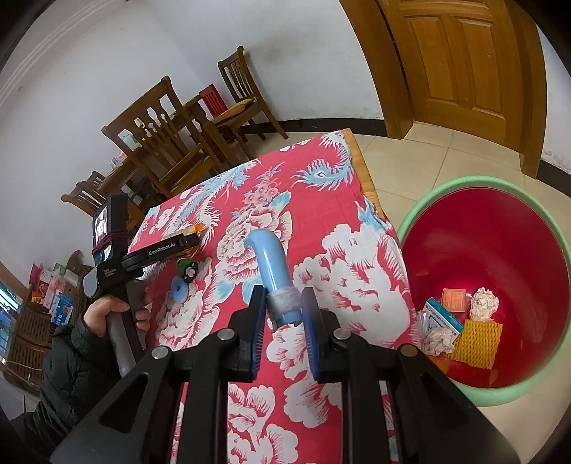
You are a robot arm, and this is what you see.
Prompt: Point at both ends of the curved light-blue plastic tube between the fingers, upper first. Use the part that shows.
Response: (260, 228) and (292, 327)

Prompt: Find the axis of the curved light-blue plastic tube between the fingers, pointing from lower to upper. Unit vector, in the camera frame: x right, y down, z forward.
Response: [-0.30, -0.79, 0.53]

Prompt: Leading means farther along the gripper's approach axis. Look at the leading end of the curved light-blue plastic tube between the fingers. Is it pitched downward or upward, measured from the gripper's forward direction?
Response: Up.

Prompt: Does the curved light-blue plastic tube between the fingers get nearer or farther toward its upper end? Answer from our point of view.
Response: Farther.

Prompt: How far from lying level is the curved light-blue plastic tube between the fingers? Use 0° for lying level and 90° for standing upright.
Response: 15°.

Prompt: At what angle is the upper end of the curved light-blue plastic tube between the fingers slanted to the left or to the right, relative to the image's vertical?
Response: Left by 18°.

